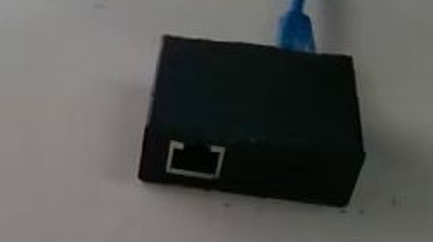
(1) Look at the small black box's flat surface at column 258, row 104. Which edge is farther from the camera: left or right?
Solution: right
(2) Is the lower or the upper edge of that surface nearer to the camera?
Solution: lower
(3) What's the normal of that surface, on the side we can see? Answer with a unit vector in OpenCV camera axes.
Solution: [0.15, -0.77, -0.63]
